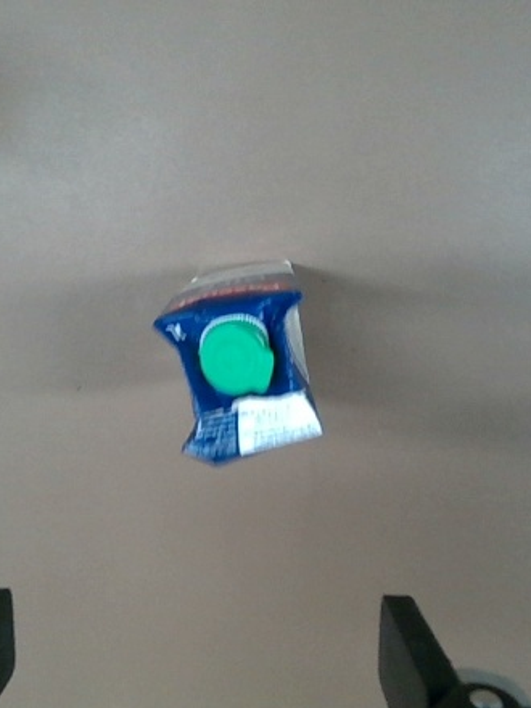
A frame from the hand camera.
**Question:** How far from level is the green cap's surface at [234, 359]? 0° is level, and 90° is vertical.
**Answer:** 8°

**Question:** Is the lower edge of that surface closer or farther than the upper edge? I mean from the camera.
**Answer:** farther

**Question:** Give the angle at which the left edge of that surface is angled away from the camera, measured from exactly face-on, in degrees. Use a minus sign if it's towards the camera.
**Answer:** 10

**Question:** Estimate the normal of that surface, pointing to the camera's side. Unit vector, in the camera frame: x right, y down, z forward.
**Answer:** x=-0.12, y=0.20, z=-0.97

